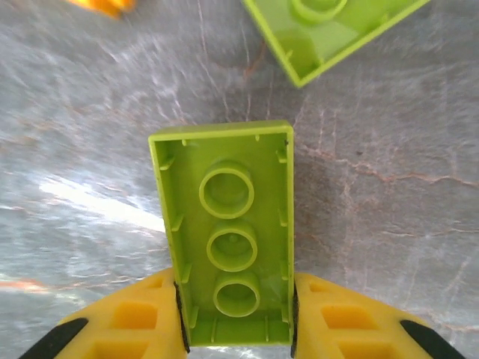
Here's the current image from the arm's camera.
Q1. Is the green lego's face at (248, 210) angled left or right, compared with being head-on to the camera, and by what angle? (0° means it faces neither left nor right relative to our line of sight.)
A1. Left by 3 deg.

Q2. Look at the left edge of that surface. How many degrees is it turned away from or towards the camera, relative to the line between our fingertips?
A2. Away by 4 deg.

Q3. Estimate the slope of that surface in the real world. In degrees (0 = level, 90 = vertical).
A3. 3 deg.

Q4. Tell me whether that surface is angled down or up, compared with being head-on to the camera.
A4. Down.

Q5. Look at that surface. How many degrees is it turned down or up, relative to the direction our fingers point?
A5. Up by 5 deg.

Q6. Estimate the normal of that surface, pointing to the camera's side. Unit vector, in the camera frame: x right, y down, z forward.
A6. (-0.08, 0.37, -0.93)

